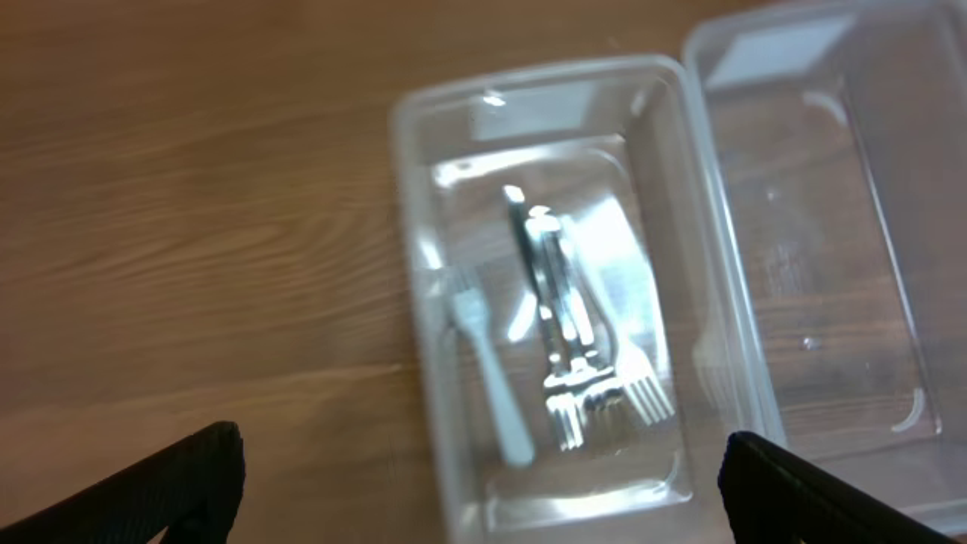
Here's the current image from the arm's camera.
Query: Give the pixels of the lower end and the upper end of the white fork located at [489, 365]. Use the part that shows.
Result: [525, 466] and [455, 270]
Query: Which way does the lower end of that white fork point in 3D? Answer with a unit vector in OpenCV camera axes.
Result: (0.34, 0.93, -0.16)
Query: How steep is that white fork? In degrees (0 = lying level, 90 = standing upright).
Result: 2 deg
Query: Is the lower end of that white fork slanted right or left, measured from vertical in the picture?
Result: right
